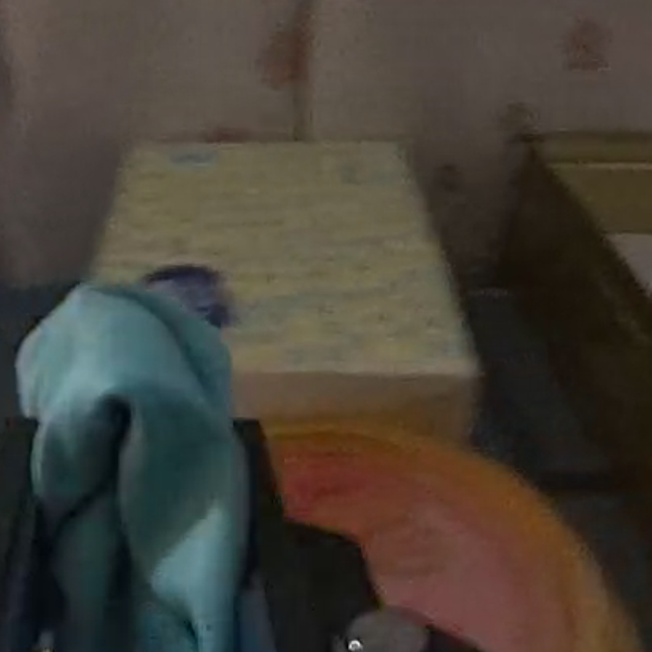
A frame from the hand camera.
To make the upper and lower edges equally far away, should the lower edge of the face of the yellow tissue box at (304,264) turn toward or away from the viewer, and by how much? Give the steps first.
Normal (right, down, forward): (0.08, -0.83, -0.56)
Result: Turn it 59 degrees away from the viewer
